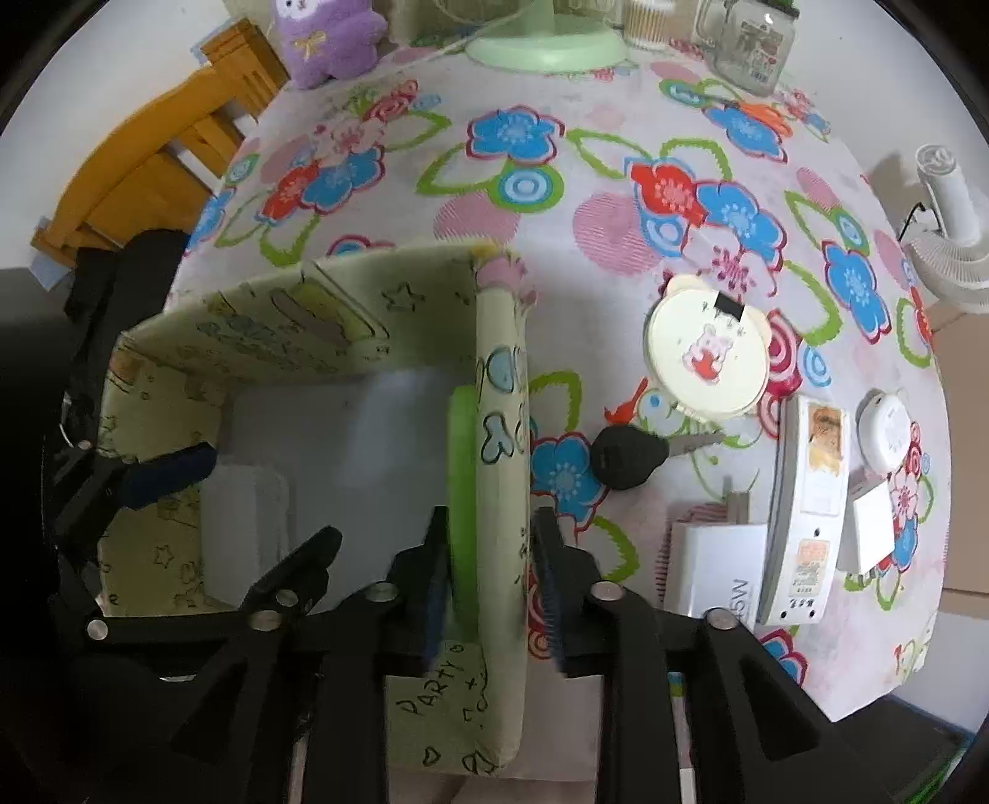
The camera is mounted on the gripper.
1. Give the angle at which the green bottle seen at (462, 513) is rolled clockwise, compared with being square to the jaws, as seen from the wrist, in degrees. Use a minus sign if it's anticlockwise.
0
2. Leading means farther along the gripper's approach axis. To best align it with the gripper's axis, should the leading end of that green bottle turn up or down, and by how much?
turn it 70° down
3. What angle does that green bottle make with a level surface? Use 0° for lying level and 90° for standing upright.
5°
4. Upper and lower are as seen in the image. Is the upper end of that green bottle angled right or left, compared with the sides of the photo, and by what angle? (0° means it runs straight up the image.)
0°
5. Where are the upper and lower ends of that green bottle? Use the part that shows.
(463, 385) and (464, 640)
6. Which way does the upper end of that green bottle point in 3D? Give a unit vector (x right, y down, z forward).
x=0.00, y=-0.99, z=0.14
